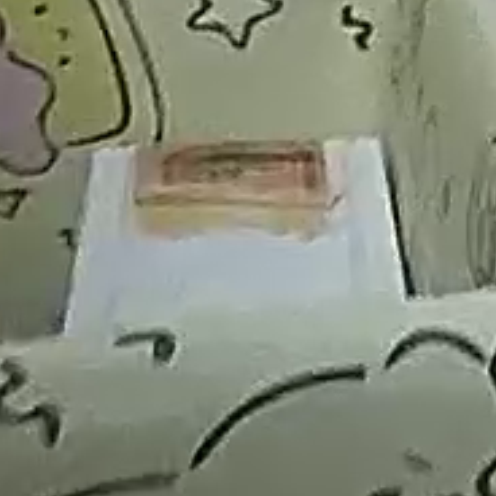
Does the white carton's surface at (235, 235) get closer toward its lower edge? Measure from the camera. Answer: Yes.
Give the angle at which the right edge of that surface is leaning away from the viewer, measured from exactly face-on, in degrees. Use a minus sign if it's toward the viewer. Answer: -5
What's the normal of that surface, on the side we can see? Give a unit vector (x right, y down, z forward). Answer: x=-0.03, y=-0.89, z=-0.46
